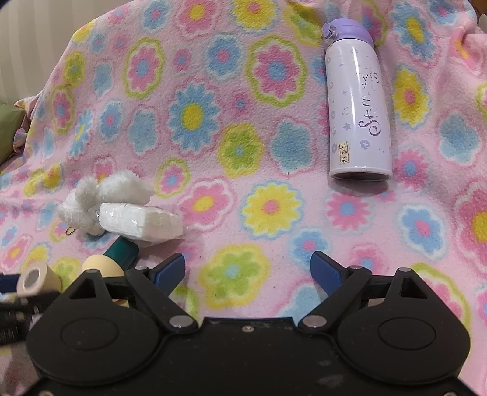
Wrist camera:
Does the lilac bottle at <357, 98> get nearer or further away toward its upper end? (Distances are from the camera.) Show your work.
Ends: upper <340, 18>; lower <363, 180>
Axis, lower to upper (right, down, forward): (0.06, -1.00, 0.08)
Result: further away
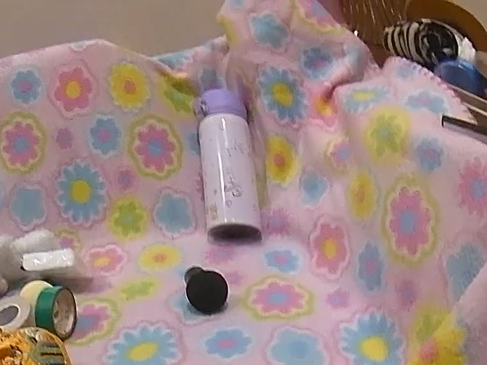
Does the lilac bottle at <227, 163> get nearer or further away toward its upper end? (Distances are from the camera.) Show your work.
Ends: upper <223, 88>; lower <229, 238>
Axis, lower to upper (right, down, forward): (0.00, -0.90, 0.44)
Result: further away
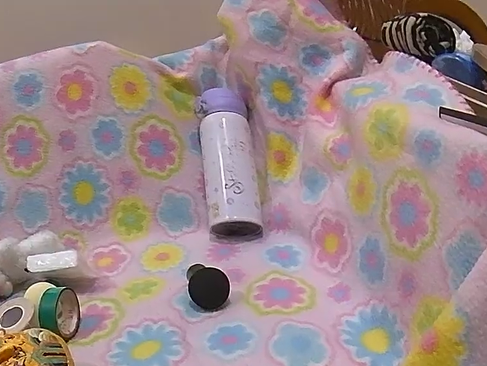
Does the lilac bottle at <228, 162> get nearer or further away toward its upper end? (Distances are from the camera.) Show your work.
Ends: upper <214, 88>; lower <238, 237>
Axis, lower to upper (right, down, forward): (-0.11, -0.90, 0.43)
Result: further away
